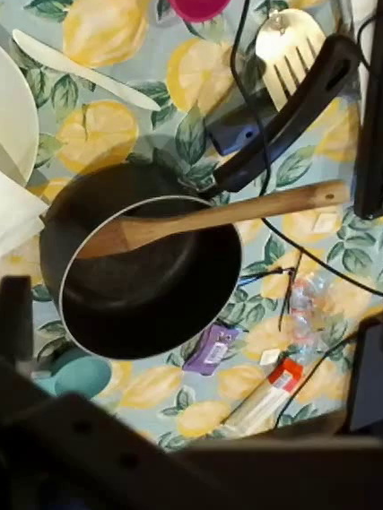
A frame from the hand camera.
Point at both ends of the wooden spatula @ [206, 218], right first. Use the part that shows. [349, 189] and [73, 245]
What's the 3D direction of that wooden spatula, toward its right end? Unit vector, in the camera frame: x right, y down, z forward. x=0.96, y=-0.18, z=-0.23
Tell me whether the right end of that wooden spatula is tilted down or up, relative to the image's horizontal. up
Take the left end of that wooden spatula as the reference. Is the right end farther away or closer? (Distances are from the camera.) closer
